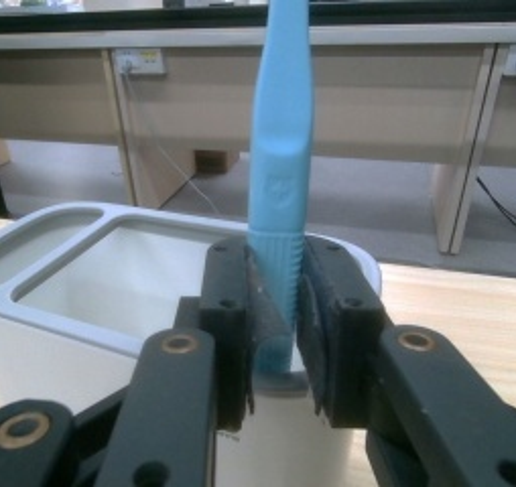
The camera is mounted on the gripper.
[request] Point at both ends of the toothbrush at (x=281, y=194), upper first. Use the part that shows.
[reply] (x=280, y=0) and (x=282, y=373)
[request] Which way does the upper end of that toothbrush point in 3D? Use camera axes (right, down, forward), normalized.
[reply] [-0.02, -0.97, -0.25]
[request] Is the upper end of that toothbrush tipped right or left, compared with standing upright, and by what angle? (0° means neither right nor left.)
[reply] 1 deg left
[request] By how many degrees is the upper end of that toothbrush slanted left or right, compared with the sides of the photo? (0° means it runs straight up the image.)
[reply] 0 deg
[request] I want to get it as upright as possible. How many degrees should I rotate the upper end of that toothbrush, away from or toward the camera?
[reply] turn it 16 deg toward the camera
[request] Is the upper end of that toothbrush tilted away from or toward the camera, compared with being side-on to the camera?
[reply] toward the camera
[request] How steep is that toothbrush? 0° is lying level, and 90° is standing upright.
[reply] 74 deg
